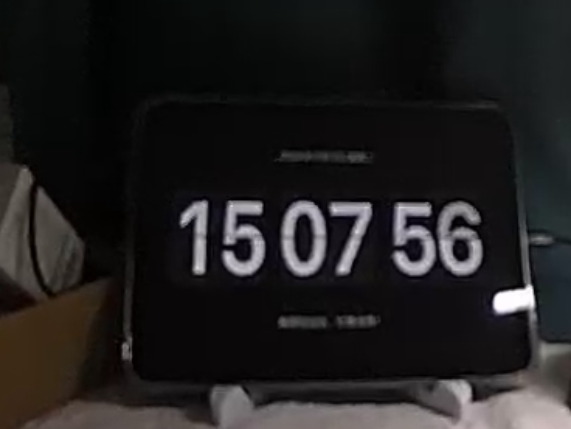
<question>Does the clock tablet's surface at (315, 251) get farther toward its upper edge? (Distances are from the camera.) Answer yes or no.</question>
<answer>Yes</answer>
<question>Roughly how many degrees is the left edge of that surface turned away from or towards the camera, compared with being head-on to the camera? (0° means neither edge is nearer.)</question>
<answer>Away from the camera by 1°</answer>
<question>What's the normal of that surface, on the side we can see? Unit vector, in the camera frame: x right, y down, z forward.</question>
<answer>(-0.04, -0.36, -0.93)</answer>
